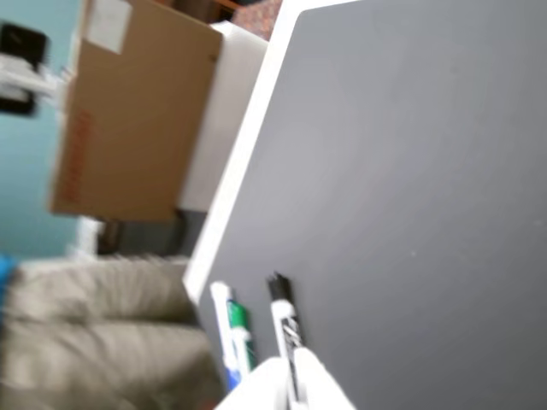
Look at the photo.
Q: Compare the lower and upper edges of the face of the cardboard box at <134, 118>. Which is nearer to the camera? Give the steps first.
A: Normal (right, down, forward): [0.57, 0.47, -0.67]
Result: upper
